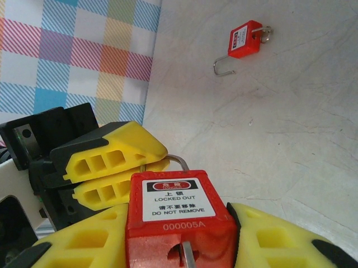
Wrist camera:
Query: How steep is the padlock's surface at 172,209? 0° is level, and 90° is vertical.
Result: 76 degrees
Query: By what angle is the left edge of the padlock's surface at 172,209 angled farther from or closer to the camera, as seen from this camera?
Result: 0 degrees
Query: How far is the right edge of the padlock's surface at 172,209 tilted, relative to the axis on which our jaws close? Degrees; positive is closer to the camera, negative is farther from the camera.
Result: -2
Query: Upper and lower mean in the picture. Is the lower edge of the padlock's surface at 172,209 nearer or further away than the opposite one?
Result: nearer
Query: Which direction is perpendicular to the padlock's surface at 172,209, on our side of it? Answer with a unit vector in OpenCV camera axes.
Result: x=0.02, y=-0.93, z=-0.36
